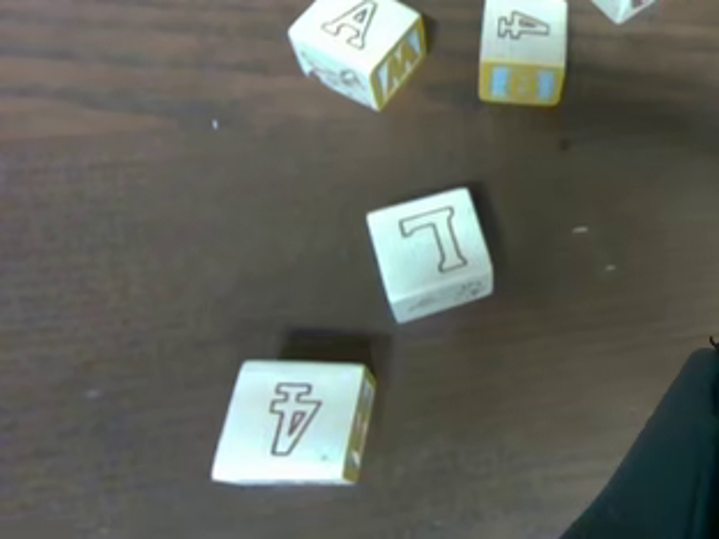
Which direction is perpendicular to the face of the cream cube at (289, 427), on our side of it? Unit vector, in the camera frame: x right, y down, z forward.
(-0.13, -0.27, -0.95)
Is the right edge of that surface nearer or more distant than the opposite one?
nearer
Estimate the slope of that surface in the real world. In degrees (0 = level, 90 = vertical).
0°
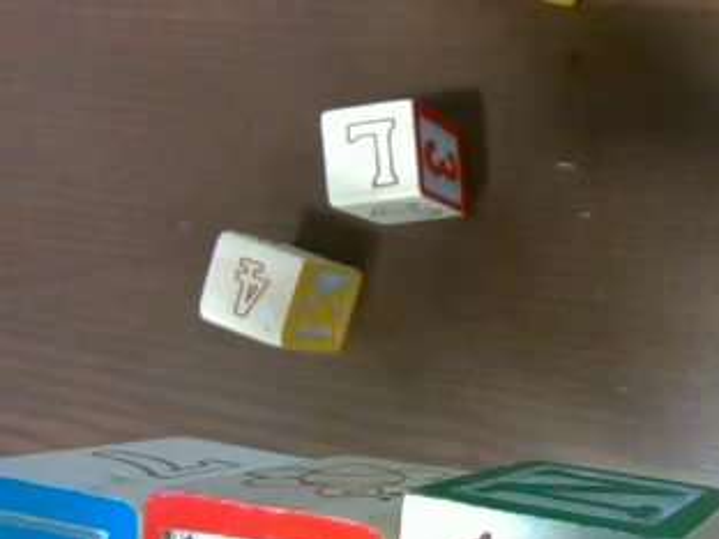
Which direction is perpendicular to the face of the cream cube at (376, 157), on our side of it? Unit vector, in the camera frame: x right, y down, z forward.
(-0.57, -0.10, -0.81)
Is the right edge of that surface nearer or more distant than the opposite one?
nearer
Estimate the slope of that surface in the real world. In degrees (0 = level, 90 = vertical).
1°
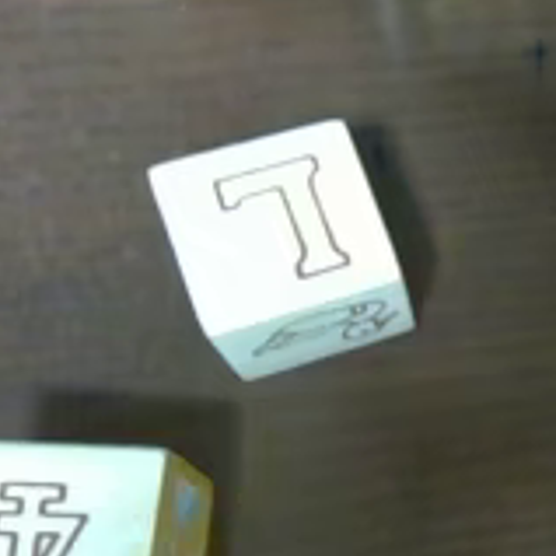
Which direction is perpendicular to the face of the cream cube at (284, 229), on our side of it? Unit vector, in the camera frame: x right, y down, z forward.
(-0.16, -0.30, -0.94)
